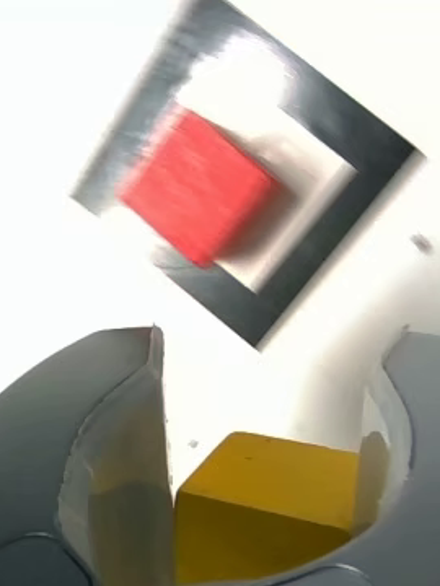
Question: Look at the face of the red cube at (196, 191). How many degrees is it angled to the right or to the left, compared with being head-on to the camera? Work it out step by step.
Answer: Normal (right, down, forward): [-0.22, 0.13, -0.97]
Result: Left by 15°.

